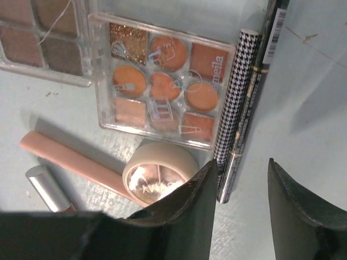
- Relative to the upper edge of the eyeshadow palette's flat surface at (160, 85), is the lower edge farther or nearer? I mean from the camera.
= farther
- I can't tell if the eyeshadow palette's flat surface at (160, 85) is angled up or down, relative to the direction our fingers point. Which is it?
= up
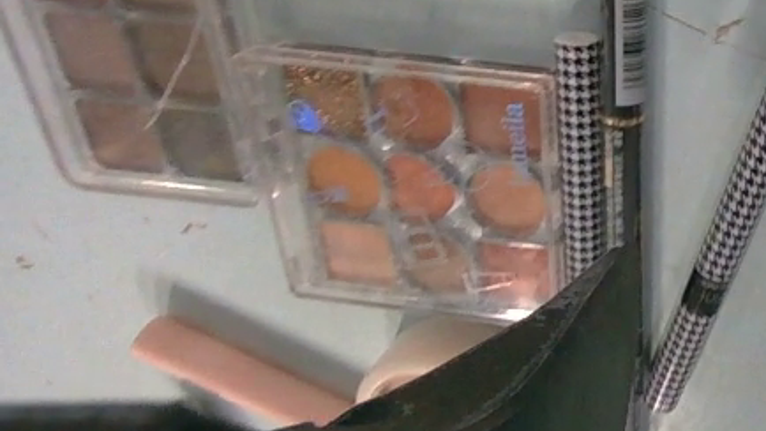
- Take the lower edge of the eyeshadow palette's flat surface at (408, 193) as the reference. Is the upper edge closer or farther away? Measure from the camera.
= closer
